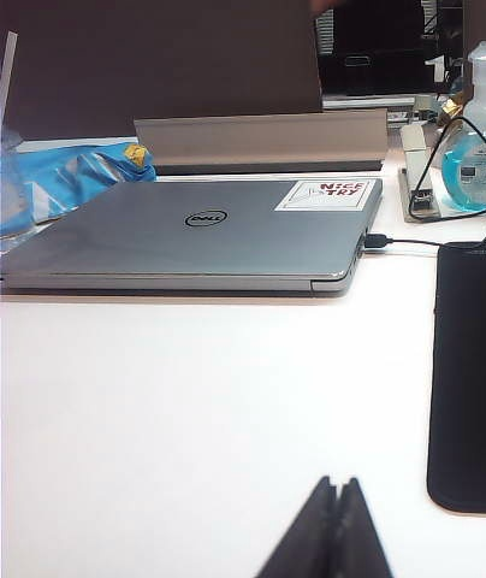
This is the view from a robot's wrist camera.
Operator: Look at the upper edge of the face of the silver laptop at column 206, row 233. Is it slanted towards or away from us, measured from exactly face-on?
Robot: Away.
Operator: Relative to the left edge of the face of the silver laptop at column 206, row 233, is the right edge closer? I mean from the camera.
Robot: Yes.
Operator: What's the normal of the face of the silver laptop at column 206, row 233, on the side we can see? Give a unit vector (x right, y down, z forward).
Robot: x=-0.20, y=-0.85, z=-0.48
